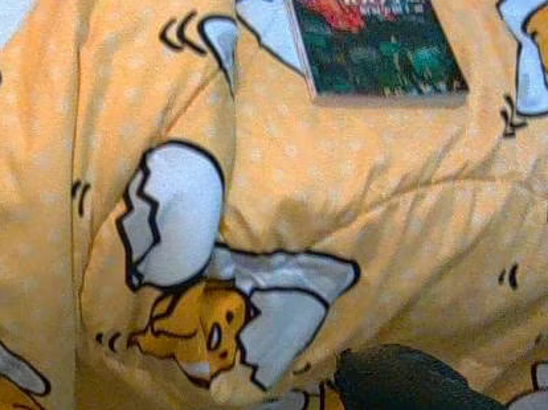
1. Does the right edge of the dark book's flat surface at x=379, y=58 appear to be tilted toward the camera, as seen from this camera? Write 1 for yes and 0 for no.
0
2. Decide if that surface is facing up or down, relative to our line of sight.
Up
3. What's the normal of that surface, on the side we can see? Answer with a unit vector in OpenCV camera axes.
x=0.28, y=-0.56, z=-0.78
